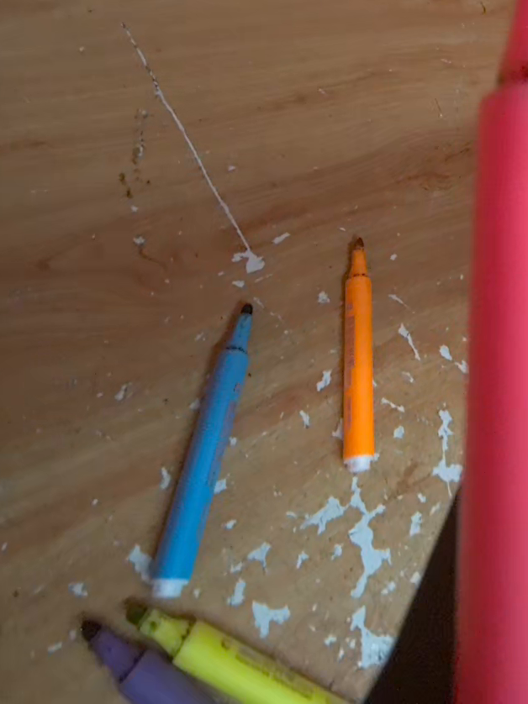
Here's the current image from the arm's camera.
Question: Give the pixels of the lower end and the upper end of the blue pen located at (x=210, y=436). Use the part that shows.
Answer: (x=163, y=597) and (x=248, y=304)

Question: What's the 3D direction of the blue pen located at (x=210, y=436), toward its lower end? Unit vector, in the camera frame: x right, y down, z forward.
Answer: x=-0.20, y=0.94, z=-0.28

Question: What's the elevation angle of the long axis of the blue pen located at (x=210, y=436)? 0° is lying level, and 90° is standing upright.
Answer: 0 degrees

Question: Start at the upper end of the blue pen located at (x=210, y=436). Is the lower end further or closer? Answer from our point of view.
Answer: closer

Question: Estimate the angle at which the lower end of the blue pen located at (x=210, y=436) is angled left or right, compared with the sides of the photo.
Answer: left by 16 degrees

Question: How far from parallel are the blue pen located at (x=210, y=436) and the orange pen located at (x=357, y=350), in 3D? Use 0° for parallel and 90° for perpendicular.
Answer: 10 degrees

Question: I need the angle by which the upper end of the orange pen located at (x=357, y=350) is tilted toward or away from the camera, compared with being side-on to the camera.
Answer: away from the camera by 16 degrees

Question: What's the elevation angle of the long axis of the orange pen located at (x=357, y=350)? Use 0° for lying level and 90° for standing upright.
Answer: 0 degrees

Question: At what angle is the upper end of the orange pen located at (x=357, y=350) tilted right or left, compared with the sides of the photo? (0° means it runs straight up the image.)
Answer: 0 degrees

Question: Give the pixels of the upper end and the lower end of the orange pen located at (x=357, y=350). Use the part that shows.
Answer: (x=357, y=238) and (x=357, y=472)

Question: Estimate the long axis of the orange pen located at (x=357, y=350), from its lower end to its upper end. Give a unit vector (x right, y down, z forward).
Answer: x=0.02, y=-0.96, z=0.28

